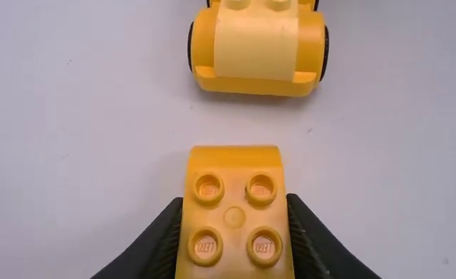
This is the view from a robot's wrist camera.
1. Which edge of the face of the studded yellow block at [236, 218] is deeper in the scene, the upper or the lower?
The upper edge
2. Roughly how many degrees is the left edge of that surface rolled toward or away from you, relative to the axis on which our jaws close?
1° toward me
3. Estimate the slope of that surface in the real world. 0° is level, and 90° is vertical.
5°
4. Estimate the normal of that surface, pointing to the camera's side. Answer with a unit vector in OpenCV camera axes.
x=-0.01, y=-0.43, z=-0.90
